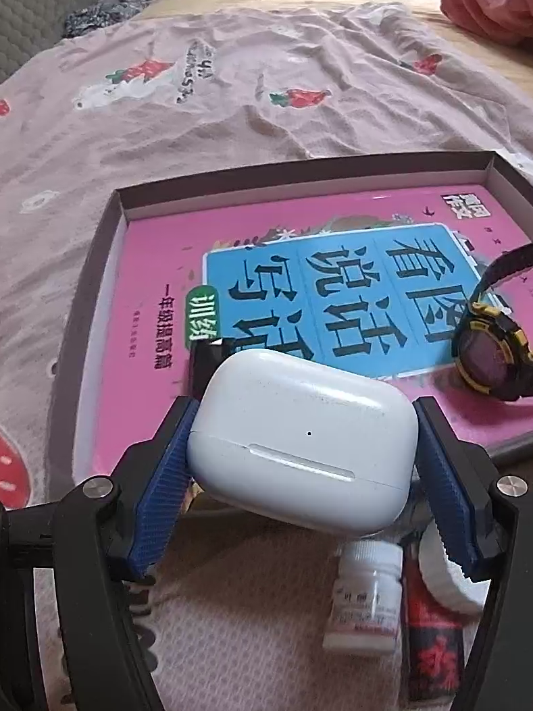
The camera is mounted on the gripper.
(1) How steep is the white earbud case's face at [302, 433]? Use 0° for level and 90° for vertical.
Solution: 9 degrees
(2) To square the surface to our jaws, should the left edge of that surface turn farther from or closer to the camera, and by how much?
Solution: turn it farther from the camera by 4 degrees
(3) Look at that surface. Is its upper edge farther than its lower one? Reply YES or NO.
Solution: YES
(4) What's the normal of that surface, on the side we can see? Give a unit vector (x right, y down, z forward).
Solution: [0.00, -0.42, -0.91]
